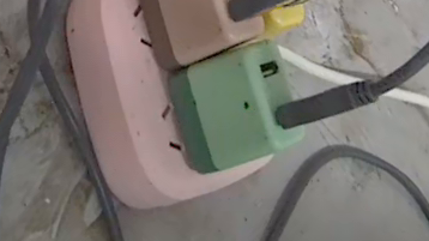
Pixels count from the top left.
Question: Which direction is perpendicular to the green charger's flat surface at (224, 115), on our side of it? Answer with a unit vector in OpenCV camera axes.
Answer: [-0.40, 0.29, -0.87]

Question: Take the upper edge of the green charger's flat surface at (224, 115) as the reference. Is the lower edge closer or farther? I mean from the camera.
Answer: farther

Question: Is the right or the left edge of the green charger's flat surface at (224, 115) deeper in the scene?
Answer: left

